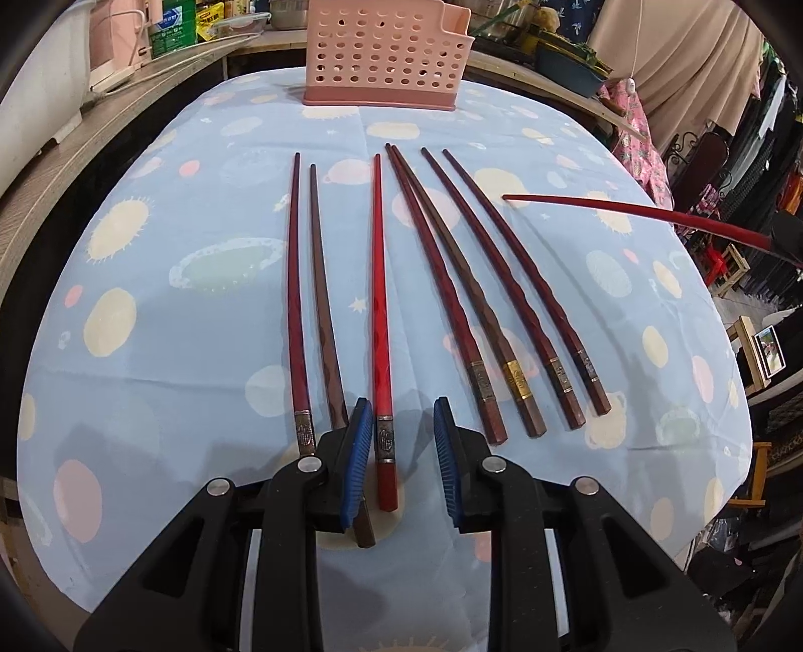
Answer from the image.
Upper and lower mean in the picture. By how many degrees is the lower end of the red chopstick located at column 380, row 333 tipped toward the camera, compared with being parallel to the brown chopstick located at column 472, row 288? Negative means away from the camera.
2
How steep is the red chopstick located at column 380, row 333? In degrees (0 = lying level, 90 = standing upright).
0°
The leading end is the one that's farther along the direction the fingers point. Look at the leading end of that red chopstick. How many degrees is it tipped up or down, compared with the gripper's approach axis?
46° up
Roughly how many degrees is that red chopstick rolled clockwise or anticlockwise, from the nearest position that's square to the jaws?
5° anticlockwise
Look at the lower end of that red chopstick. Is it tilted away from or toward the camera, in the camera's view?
toward
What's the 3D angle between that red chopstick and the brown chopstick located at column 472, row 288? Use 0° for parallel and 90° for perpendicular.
14°
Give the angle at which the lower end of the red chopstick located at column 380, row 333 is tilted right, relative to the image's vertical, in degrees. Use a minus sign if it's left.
2
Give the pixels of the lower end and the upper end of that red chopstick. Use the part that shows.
column 388, row 511 and column 377, row 154
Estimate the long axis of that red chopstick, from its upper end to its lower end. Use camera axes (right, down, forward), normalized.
x=0.06, y=0.88, z=-0.47
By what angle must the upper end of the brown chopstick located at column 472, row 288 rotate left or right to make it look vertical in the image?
turn it 27° right
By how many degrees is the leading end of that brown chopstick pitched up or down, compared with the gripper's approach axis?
48° up
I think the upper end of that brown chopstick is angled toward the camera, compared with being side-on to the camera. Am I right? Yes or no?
no
